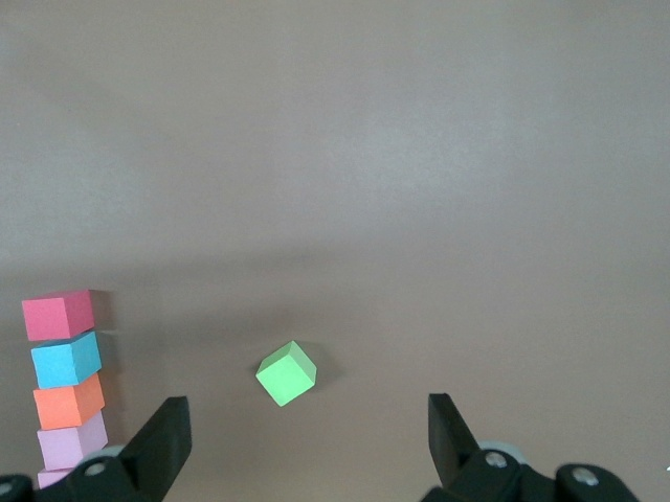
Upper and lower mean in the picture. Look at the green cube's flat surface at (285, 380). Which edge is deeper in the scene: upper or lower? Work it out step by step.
Normal (right, down, forward): x=-0.02, y=0.09, z=-1.00
Result: the lower edge
